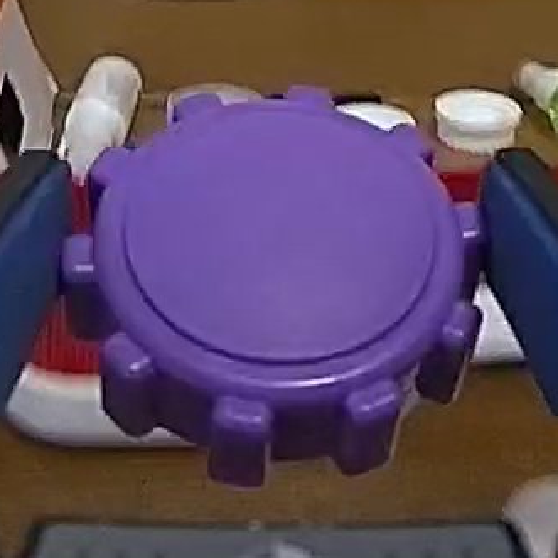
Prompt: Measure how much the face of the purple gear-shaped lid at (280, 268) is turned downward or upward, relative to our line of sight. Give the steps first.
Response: Normal (right, down, forward): [-0.02, -0.49, -0.87]
Result: 30 degrees upward

